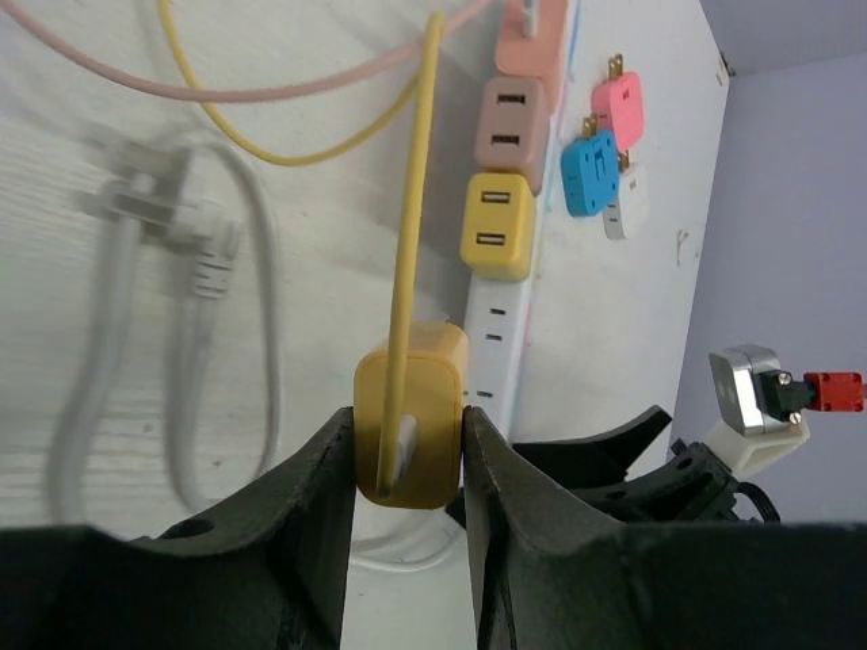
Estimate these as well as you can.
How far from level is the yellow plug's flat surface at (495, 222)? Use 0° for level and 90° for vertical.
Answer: 65°
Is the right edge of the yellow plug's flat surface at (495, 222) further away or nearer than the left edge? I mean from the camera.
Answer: nearer
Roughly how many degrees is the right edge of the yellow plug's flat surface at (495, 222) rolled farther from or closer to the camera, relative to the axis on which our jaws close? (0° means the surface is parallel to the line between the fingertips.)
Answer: closer by 17°
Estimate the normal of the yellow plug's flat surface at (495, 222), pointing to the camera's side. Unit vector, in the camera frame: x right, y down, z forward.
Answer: (-0.29, 0.03, -0.96)
